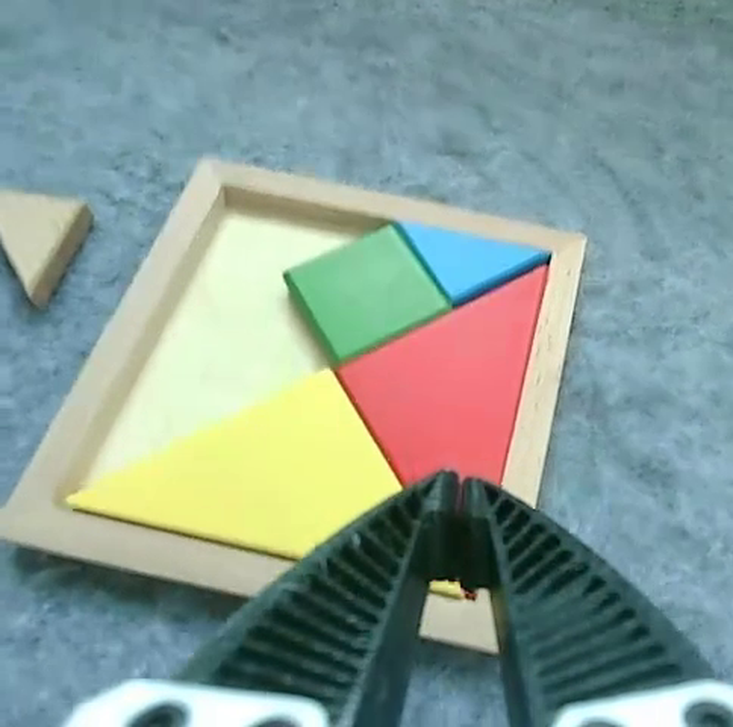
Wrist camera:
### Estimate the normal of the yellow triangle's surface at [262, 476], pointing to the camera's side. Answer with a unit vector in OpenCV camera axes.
x=-0.11, y=-0.47, z=-0.88

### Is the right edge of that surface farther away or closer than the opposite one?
closer

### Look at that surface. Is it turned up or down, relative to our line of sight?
up

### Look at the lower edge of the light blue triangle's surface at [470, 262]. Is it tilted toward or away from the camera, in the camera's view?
toward the camera

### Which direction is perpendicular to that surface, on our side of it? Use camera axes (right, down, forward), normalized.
x=-0.09, y=-0.50, z=-0.86

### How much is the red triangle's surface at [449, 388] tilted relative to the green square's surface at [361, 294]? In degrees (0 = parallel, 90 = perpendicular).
1°

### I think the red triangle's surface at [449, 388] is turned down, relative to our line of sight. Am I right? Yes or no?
no

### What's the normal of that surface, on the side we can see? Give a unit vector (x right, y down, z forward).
x=-0.10, y=-0.47, z=-0.88

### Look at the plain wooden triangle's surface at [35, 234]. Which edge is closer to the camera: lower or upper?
the lower edge

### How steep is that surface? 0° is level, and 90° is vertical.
2°

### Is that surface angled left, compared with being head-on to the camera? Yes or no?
yes

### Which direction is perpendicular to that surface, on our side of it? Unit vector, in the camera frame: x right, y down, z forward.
x=-0.08, y=-0.48, z=-0.87

